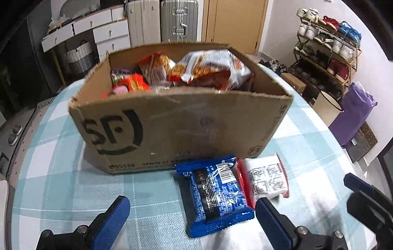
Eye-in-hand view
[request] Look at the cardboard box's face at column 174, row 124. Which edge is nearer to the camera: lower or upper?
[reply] upper
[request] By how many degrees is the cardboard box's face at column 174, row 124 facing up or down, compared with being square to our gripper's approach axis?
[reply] 39° down
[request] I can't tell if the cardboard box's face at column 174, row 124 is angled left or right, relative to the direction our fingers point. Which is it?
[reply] right
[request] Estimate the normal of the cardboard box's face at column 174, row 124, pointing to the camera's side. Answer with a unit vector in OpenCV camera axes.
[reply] [0.19, 0.67, -0.72]
